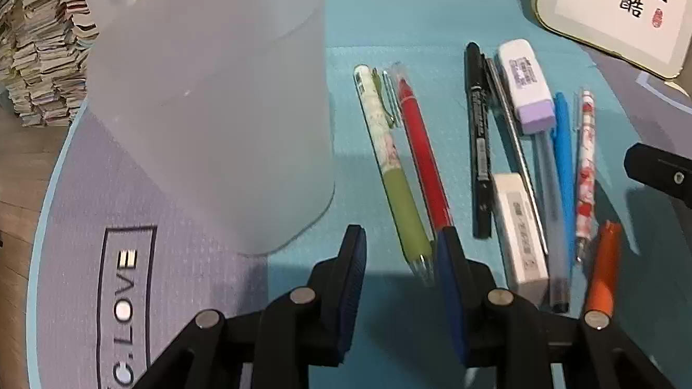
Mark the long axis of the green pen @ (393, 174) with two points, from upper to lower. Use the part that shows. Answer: (358, 65) and (428, 283)
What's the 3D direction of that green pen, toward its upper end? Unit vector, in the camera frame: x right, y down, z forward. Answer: x=-0.21, y=-0.88, z=0.42
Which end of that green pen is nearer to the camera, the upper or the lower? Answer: lower
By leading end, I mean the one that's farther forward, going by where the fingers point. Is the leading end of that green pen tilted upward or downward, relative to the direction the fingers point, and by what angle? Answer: 44 degrees up
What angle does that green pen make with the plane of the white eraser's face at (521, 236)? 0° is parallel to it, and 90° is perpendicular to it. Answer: 3 degrees
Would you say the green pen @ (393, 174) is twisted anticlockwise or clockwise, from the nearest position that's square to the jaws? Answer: anticlockwise
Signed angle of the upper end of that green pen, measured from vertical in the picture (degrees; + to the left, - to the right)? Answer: 18
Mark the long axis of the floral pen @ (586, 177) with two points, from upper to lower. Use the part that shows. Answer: (585, 90) and (579, 263)
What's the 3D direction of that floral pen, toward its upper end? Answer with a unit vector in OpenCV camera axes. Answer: x=0.45, y=-0.81, z=0.38
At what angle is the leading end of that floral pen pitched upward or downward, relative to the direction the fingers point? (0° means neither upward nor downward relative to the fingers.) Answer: 39 degrees up
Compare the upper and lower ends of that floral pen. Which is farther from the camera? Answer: upper
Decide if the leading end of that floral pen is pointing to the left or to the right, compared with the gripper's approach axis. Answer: right
